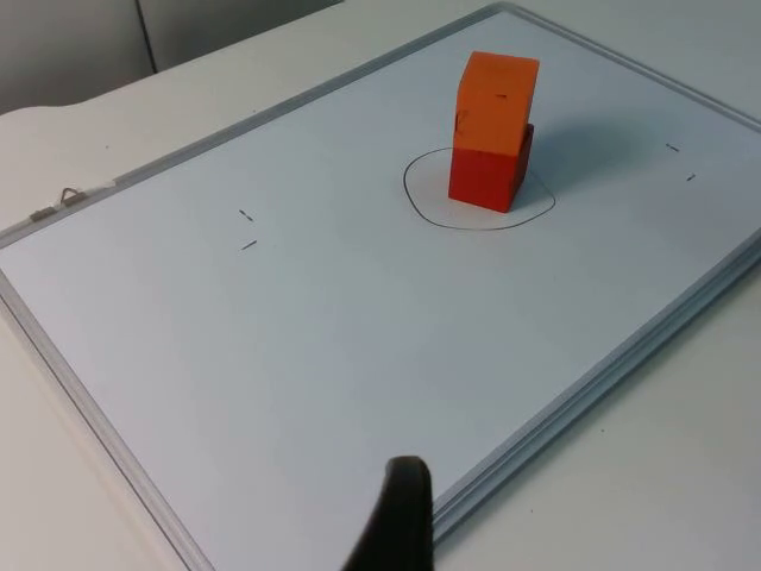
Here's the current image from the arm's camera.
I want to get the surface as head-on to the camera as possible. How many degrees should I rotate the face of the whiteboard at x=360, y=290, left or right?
Turn it right by 3 degrees

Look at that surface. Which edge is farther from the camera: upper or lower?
Upper

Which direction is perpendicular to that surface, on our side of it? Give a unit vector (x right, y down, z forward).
(-0.01, -0.69, -0.73)

